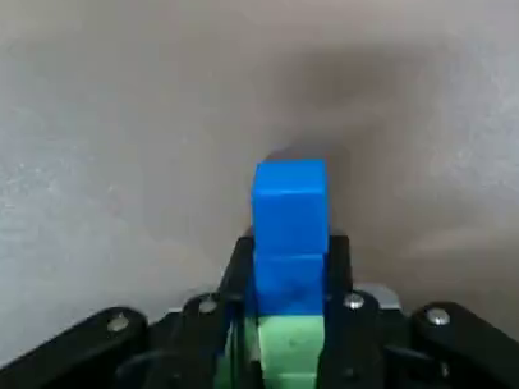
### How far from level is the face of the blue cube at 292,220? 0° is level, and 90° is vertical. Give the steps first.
Normal (right, down, forward): [-0.06, 0.41, -0.91]
Up: [-0.15, 0.42, -0.90]
Result: 5 degrees

